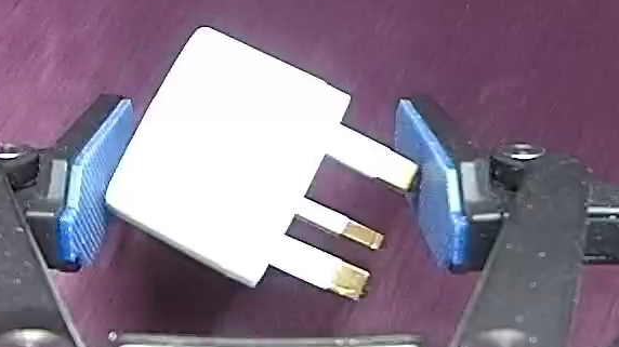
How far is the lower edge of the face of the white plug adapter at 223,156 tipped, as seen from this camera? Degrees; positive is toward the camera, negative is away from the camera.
5
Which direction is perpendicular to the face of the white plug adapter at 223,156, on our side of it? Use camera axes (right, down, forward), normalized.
(0.13, -0.07, -0.99)
